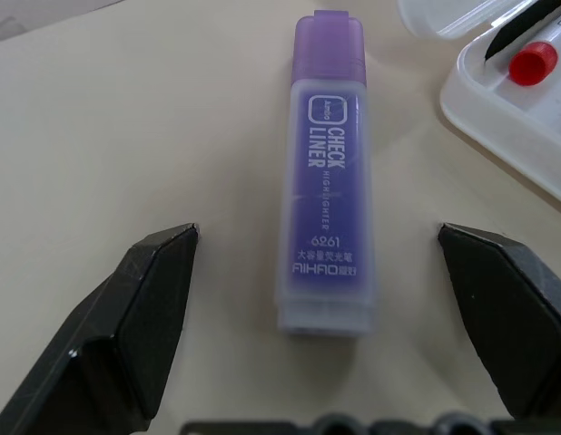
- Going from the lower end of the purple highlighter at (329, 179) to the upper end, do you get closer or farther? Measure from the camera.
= farther
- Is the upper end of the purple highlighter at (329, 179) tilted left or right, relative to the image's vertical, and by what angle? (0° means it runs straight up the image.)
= 1° right
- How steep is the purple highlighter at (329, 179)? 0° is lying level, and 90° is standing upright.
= 2°
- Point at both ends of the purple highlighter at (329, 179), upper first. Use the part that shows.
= (332, 10) and (326, 334)
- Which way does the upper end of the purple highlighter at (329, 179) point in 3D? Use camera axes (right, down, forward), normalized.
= (0.08, -0.90, 0.43)
